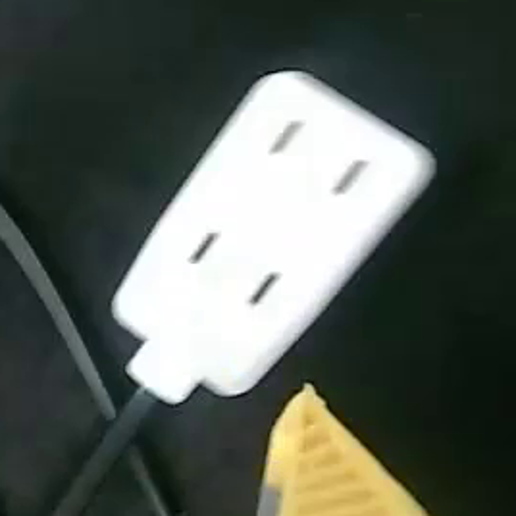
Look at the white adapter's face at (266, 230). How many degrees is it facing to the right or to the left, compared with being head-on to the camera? To the left by 4°
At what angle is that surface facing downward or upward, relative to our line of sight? Upward by 2°
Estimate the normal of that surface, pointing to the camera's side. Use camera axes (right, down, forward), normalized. (-0.09, 0.00, -1.00)
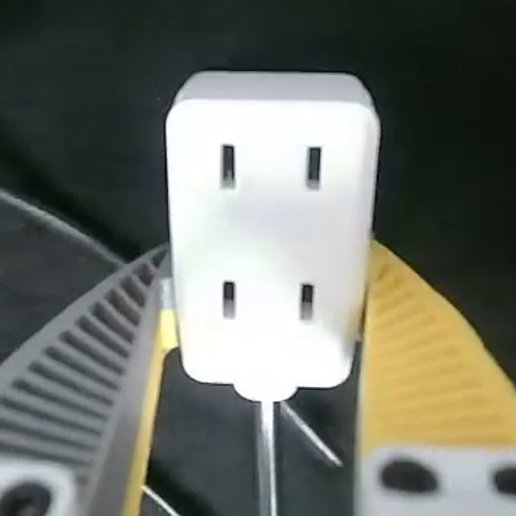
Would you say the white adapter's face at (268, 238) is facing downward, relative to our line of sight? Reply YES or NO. YES
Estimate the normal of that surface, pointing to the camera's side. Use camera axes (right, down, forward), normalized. (-0.07, 0.52, -0.85)
